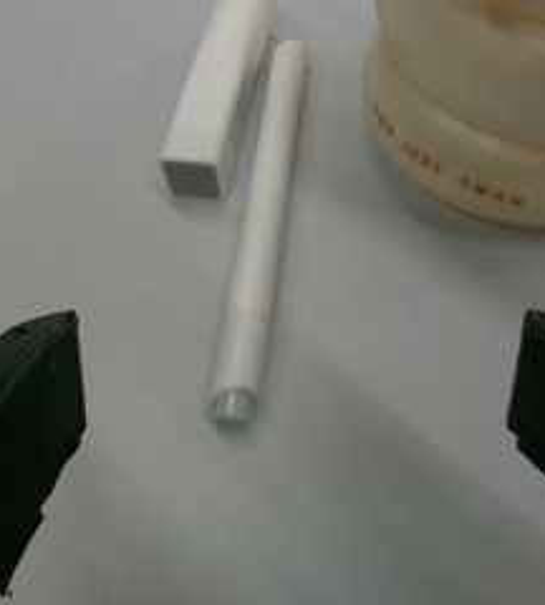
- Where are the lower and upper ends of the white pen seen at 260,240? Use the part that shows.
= 230,426 and 293,40
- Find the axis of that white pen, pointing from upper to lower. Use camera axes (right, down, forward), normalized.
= [-0.12, 0.87, -0.47]
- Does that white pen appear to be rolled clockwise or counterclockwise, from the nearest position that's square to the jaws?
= CW.
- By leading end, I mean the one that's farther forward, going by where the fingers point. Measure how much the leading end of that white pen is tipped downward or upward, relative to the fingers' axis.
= Up by 45°.
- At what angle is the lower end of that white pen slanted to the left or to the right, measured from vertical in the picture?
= Left by 9°.
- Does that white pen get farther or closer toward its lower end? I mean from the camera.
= Closer.
